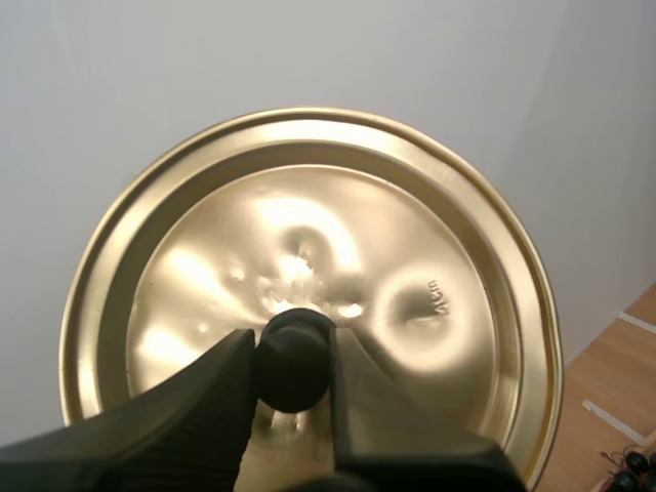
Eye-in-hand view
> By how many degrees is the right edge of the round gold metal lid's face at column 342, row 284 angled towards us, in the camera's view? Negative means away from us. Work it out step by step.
Normal (right, down, forward): [-0.11, -0.11, -0.99]
Result: 4
